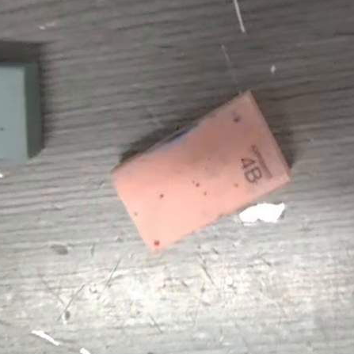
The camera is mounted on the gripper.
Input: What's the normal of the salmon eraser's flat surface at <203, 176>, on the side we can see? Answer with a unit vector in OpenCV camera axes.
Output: [-0.21, 0.31, -0.93]
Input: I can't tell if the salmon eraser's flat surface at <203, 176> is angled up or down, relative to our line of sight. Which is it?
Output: down
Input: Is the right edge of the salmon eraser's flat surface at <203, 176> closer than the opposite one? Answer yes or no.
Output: yes
